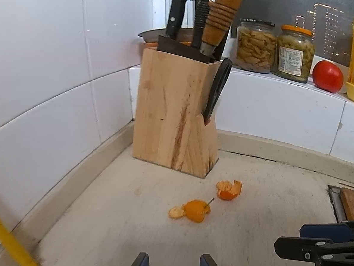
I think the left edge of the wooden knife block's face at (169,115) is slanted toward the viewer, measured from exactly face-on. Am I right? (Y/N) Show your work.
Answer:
Normal (right, down, forward): (-0.47, 0.37, -0.80)
Result: N
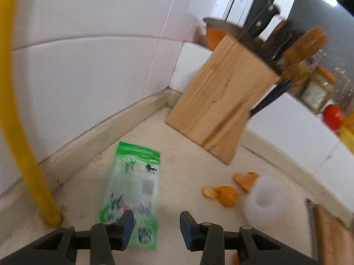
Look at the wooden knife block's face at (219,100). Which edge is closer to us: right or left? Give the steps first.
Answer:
Normal (right, down, forward): (-0.51, 0.33, -0.80)
Result: right
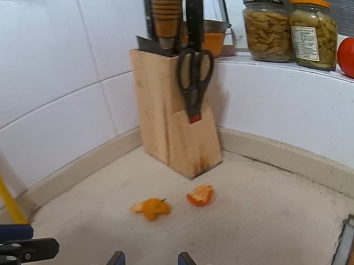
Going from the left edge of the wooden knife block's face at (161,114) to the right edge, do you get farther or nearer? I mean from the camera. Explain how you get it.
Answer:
Normal (right, down, forward): (-0.79, 0.35, -0.51)
Result: nearer
